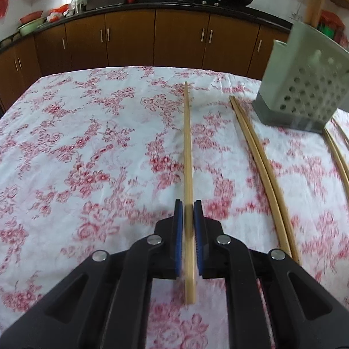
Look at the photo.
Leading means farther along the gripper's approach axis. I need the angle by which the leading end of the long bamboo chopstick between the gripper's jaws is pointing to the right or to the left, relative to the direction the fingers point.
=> 1 degree left.
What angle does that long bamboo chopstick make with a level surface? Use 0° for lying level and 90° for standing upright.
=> 1 degree.
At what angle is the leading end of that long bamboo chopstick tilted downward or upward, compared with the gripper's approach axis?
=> 36 degrees up.
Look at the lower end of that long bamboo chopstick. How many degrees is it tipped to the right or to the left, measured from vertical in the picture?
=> 1 degree right.
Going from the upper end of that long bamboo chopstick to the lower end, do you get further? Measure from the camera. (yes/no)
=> No.
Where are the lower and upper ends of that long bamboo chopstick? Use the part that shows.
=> (190,304) and (186,81)
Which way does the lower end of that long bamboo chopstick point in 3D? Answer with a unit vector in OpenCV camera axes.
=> x=-0.03, y=0.82, z=-0.57
